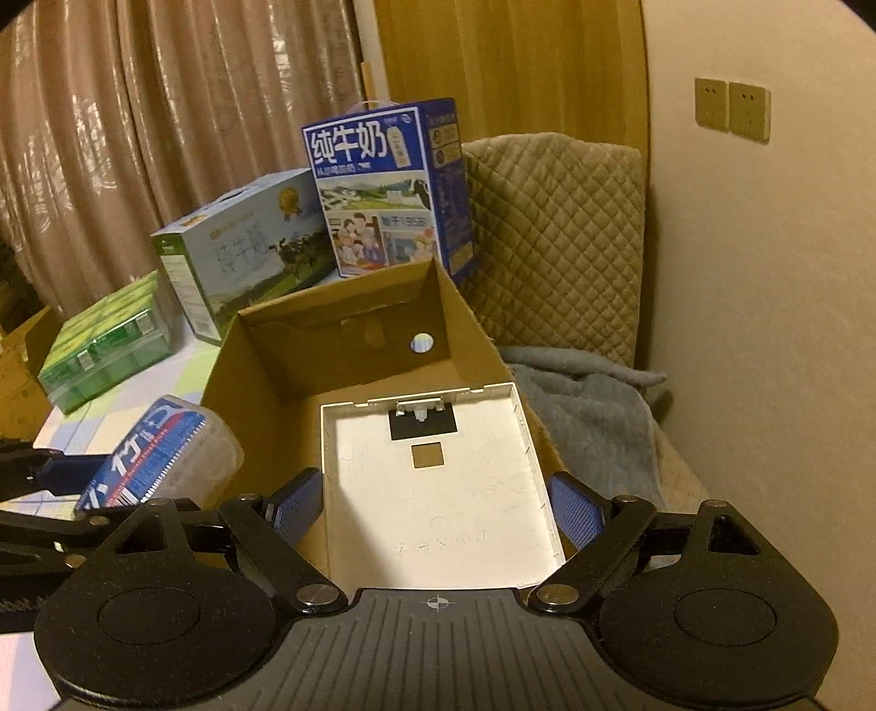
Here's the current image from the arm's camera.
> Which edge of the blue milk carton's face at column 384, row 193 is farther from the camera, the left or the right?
Left.
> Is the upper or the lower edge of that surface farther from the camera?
Lower.
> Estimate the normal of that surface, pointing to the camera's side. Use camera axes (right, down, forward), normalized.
(-0.48, 0.58, -0.66)
